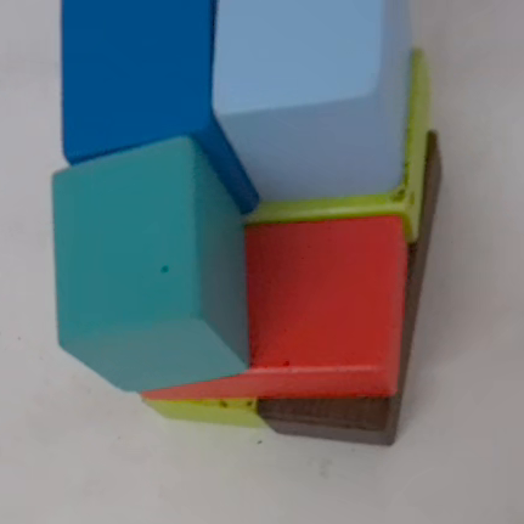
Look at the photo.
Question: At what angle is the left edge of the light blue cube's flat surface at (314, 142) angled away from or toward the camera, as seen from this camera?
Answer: 5° away from the camera.

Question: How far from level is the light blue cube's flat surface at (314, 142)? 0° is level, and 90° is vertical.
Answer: 90°.

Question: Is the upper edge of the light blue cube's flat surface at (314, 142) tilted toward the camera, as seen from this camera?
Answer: Yes.

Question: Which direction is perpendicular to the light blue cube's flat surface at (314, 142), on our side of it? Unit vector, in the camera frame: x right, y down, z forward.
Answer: (-0.06, 0.92, -0.40)

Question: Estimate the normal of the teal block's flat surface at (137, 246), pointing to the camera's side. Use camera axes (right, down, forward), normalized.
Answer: (-0.32, -0.37, -0.87)

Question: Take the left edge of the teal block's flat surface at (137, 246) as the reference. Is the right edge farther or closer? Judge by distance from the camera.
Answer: Closer.

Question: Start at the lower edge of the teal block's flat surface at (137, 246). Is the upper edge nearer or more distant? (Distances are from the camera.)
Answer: More distant.

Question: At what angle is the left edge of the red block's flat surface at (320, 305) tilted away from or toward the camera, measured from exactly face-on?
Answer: 14° away from the camera.

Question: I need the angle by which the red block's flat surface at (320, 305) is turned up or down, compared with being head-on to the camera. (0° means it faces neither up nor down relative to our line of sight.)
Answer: 21° up.

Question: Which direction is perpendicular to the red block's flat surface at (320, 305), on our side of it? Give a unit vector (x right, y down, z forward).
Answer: (-0.29, -0.38, -0.88)

